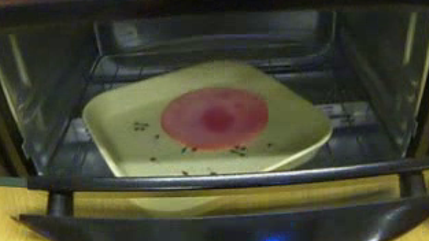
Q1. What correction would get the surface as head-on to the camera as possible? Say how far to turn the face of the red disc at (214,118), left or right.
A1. Turn it 5 deg right

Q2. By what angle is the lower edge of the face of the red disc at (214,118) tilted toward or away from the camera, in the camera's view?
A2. 46 deg toward

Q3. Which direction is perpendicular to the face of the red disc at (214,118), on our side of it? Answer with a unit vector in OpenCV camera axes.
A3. x=-0.06, y=-0.72, z=-0.69

